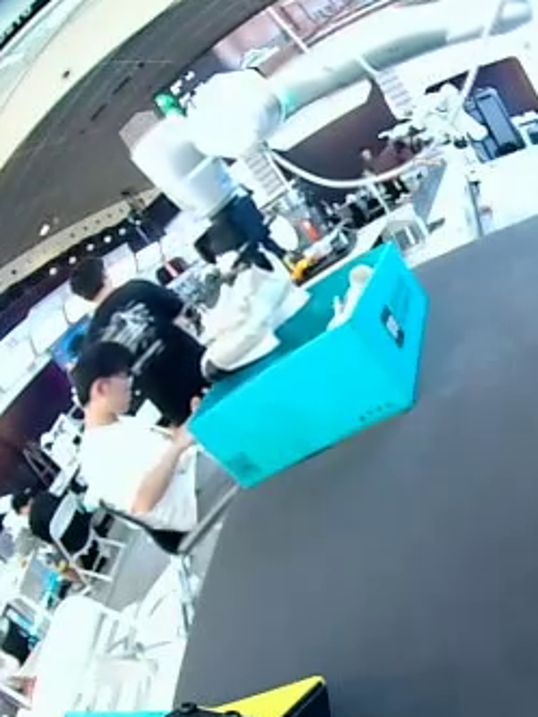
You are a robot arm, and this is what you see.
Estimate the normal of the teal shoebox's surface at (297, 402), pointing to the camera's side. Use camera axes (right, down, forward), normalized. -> (-0.29, 0.50, -0.82)
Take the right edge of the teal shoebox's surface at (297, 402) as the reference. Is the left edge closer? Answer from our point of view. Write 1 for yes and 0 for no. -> 0
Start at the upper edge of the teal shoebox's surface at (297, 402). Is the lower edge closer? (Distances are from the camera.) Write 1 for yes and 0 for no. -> 0
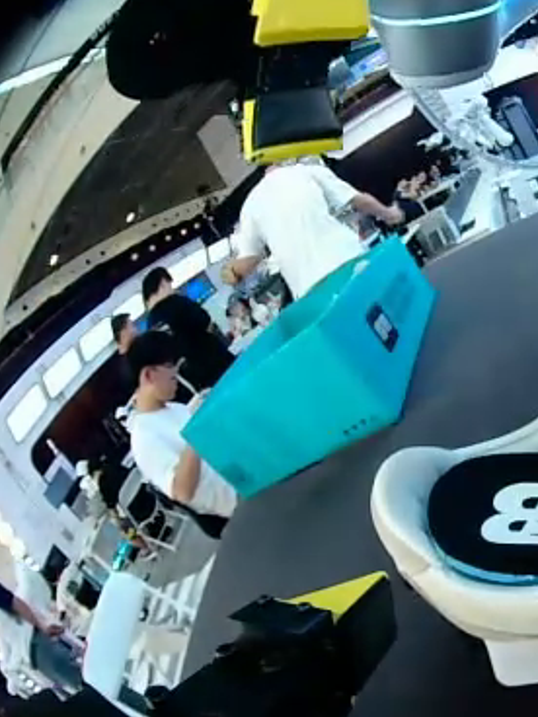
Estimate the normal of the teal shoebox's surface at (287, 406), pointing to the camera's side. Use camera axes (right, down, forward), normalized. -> (-0.41, 0.51, -0.76)
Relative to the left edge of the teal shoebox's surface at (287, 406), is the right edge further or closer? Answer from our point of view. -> Closer.
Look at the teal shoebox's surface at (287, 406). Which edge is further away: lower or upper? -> Lower.
